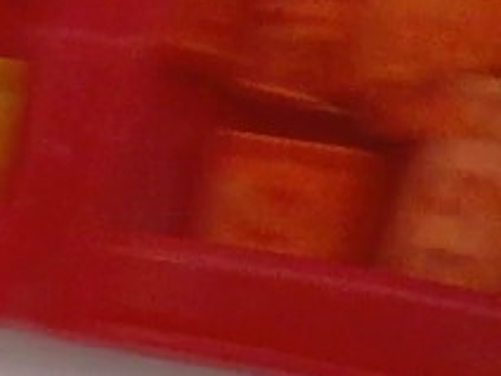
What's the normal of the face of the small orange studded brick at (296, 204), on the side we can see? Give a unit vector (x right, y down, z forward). [0.14, -0.20, -0.97]
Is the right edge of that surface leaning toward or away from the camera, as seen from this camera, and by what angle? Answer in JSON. {"direction": "away", "degrees": 11}
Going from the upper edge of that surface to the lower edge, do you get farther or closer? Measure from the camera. Closer.
